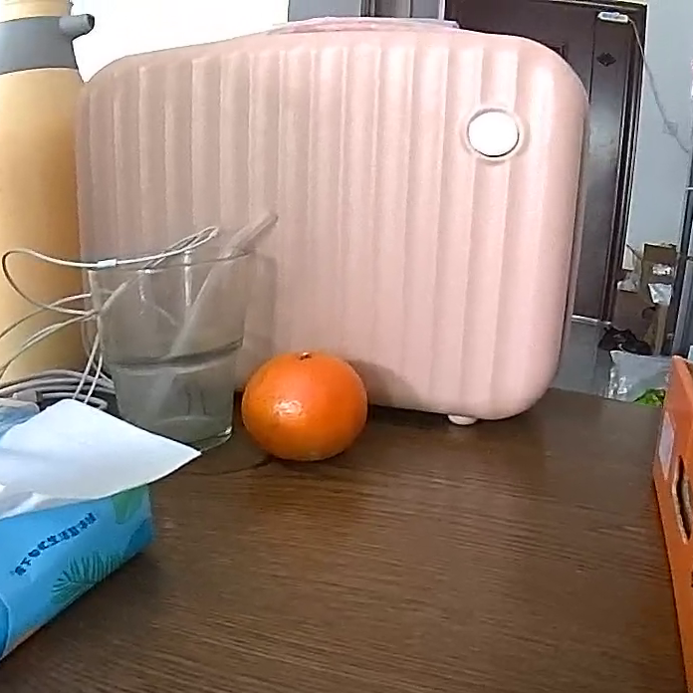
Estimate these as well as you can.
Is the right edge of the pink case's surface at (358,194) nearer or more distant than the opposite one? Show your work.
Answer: Normal (right, down, forward): (-0.26, 0.26, -0.93)
Result: Nearer.
